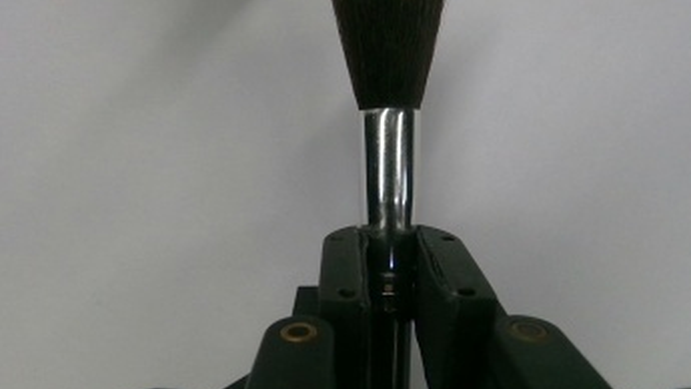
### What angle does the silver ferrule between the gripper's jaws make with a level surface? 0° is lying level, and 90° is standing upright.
10 degrees.

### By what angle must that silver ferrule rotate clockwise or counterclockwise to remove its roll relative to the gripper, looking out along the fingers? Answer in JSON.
{"turn": "counterclockwise", "degrees": 3}

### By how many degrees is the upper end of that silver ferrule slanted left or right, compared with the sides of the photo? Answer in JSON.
{"direction": "right", "degrees": 3}

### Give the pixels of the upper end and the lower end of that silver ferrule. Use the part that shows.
[392, 109] and [385, 235]

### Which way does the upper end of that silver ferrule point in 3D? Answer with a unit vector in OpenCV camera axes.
[0.04, -1.00, -0.01]

